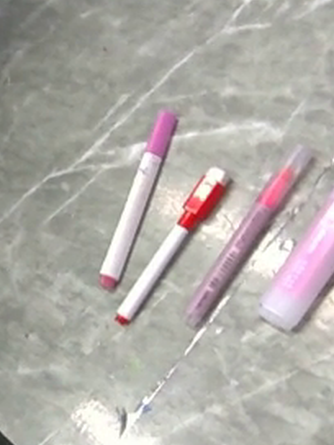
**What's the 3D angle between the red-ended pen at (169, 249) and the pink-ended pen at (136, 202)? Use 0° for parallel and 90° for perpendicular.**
17 degrees

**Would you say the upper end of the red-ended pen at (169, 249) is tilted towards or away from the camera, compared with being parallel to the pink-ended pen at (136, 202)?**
towards

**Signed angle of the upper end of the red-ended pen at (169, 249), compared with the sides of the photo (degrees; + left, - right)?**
-35

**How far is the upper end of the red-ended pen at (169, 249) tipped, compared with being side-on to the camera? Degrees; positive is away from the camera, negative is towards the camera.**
2

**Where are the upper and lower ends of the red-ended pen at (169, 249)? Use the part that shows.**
(223, 170) and (118, 322)

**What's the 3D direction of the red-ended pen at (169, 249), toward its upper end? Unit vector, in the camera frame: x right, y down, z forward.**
x=0.54, y=-0.84, z=0.06

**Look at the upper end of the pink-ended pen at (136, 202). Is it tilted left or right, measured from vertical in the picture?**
right

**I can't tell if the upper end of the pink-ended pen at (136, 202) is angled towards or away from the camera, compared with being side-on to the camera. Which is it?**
away

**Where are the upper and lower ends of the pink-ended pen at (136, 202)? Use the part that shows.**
(169, 111) and (104, 288)

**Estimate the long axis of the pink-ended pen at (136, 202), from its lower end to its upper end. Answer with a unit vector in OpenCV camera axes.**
x=0.31, y=-0.92, z=0.23

